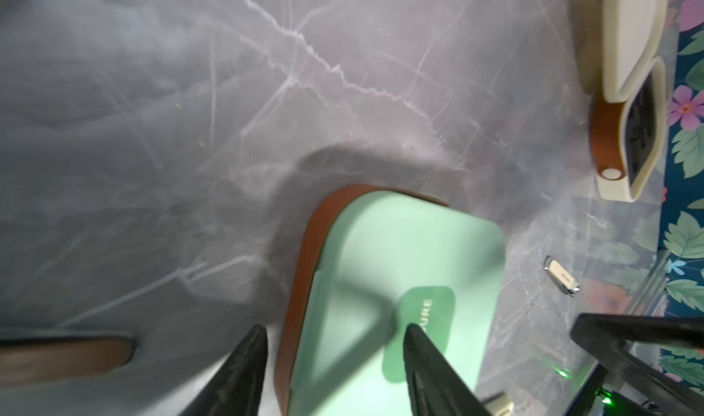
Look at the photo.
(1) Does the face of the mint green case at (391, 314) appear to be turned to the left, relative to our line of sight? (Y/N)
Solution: N
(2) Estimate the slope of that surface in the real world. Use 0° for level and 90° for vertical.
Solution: 2°.
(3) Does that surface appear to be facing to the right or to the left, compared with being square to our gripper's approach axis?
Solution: Right.
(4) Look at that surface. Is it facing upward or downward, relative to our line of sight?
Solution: Down.
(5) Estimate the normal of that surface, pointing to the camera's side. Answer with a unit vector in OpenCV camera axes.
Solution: x=0.48, y=0.18, z=-0.86
